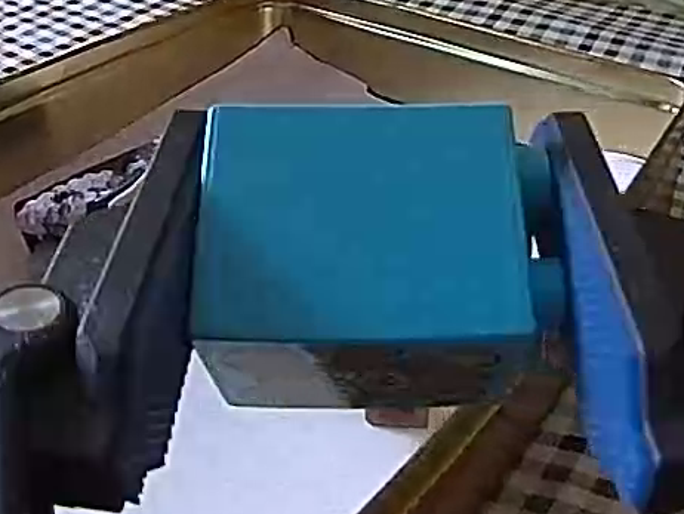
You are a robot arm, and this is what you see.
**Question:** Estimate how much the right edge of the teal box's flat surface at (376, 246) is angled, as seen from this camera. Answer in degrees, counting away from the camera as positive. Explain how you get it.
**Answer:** Normal (right, down, forward): [-0.05, -0.42, -0.91]
Result: -1

